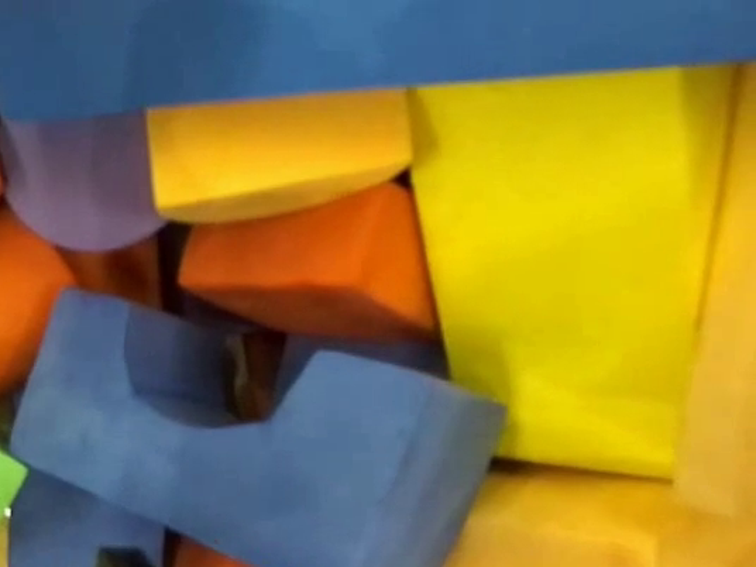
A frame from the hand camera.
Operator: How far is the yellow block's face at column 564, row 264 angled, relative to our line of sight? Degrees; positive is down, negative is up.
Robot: 20
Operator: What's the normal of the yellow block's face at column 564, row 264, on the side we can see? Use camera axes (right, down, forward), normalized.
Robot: (-0.22, 0.35, -0.91)
